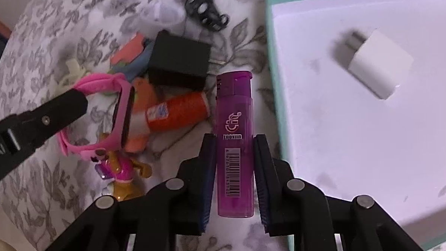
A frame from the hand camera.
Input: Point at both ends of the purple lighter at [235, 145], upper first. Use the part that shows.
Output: [232, 71] and [237, 217]
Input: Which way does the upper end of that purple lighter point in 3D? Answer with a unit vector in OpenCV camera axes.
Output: (-0.02, -1.00, 0.06)
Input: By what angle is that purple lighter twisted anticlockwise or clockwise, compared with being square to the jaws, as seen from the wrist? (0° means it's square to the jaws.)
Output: anticlockwise by 2°
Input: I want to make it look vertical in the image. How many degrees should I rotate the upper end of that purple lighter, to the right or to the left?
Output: turn it right by 2°
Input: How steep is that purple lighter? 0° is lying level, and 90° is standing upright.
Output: 9°
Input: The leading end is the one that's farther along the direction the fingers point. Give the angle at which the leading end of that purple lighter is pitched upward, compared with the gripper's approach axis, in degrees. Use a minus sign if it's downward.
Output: 61
